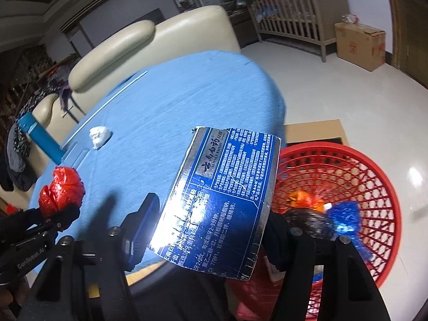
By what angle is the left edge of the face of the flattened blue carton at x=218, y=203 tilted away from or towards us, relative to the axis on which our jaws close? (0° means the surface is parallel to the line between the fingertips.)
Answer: Away by 5°.
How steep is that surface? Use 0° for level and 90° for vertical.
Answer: 23°.
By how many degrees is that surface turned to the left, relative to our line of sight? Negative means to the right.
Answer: 0
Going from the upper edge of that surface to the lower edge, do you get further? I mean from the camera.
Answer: No.
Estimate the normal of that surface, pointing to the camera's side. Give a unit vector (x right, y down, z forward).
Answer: [-0.02, -0.45, -0.89]
